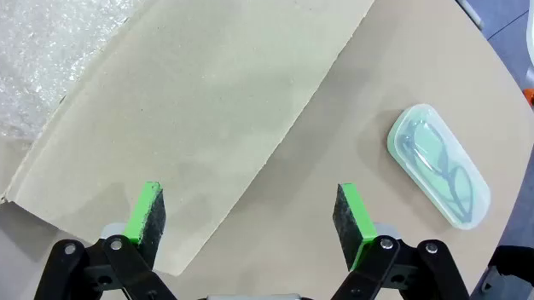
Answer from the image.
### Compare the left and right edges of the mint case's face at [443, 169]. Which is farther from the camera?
Right

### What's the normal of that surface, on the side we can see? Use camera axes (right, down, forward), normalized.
[0.22, 0.07, -0.97]

